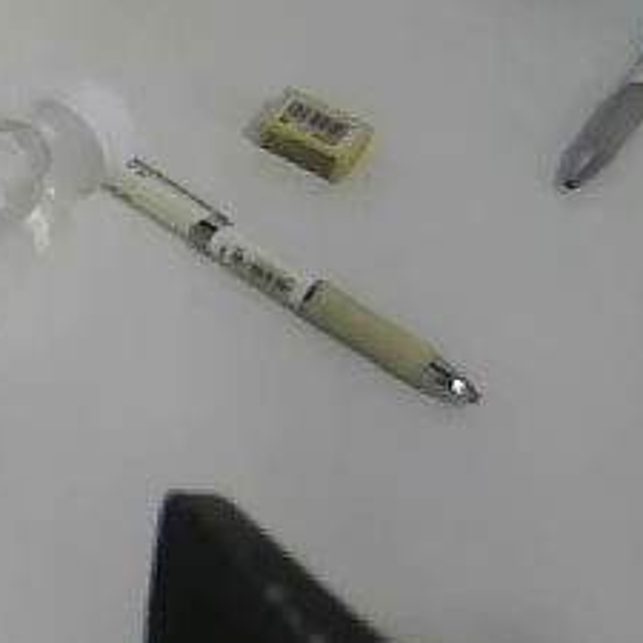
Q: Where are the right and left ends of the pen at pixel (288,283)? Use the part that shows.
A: (475,402) and (117,173)
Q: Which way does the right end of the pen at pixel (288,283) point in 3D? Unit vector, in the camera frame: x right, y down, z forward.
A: [0.81, 0.55, -0.18]
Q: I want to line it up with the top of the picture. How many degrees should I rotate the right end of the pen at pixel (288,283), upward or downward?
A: turn it up by 33 degrees
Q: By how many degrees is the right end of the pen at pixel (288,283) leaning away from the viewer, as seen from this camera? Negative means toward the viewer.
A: -12
